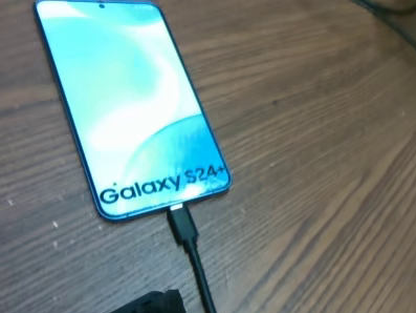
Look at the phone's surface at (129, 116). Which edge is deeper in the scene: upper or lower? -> Upper.
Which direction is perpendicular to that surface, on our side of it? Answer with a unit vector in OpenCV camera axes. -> x=0.11, y=-0.48, z=-0.87
